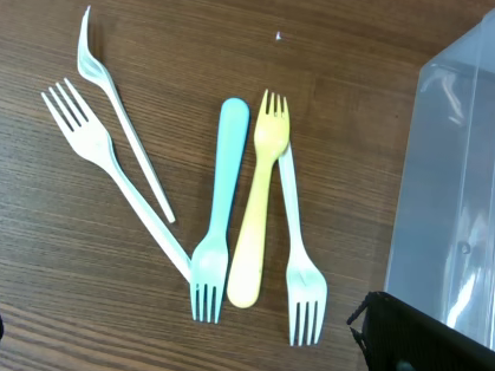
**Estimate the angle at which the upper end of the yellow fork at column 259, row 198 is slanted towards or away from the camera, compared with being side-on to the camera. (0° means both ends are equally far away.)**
12° away.

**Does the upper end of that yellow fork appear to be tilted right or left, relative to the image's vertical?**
Right.

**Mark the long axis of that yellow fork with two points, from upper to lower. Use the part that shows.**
column 278, row 91 and column 239, row 307

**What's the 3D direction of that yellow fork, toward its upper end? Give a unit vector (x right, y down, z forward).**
[0.18, -0.96, 0.22]

